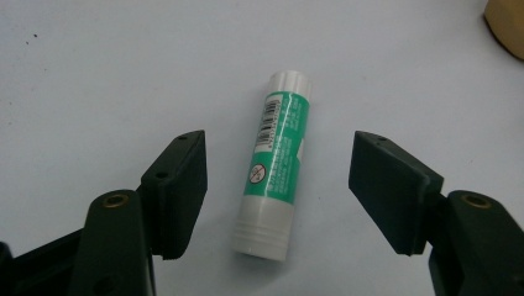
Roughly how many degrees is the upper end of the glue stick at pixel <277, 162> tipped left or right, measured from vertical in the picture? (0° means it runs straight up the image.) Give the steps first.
Ends: upper <295, 71>; lower <257, 256>
Result: 12° right
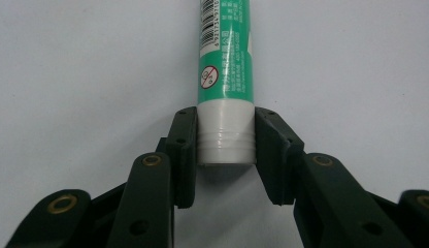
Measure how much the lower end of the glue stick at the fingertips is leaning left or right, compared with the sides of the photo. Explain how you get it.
Ends: lower <224, 165>; upper <225, 0>
Result: 0°
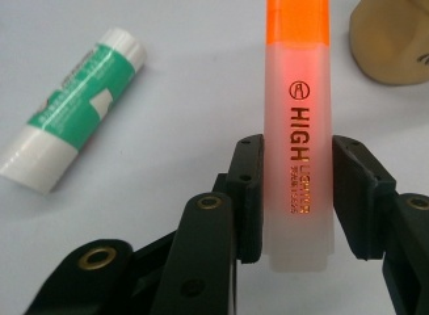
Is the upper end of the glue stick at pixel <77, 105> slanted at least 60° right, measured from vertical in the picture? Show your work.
Ends: upper <130, 35>; lower <18, 183>
Result: no
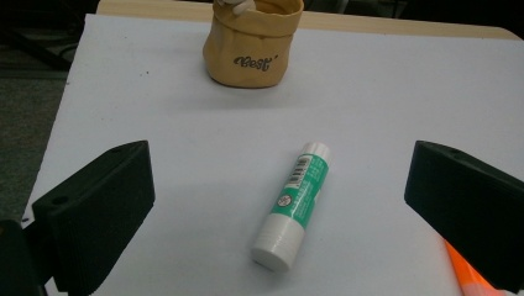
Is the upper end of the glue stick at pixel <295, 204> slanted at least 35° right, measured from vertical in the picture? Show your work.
Ends: upper <321, 143>; lower <268, 268>
Result: no
